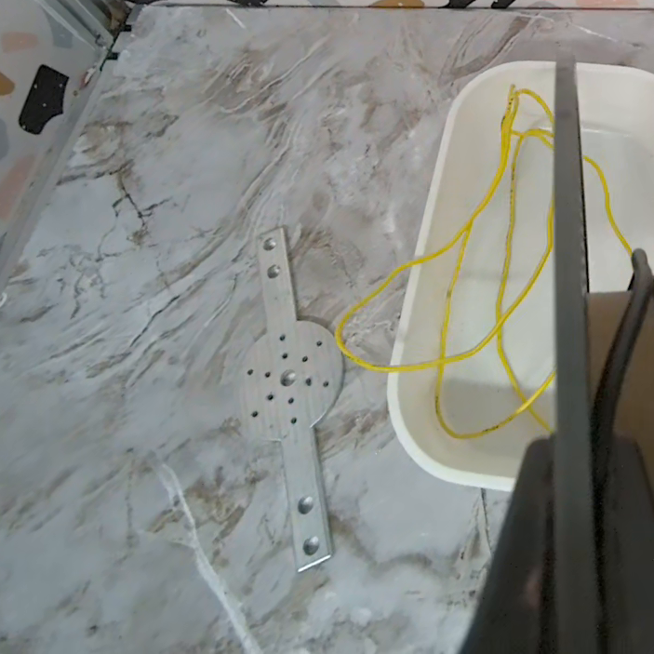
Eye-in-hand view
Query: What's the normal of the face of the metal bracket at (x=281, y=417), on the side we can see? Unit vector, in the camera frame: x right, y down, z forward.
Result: (-0.38, -0.27, -0.89)
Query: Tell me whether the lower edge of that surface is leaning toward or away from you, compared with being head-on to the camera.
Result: toward
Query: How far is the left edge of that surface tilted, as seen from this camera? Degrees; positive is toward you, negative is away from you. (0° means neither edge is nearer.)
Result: -26
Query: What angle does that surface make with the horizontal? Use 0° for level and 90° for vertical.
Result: 1 degree
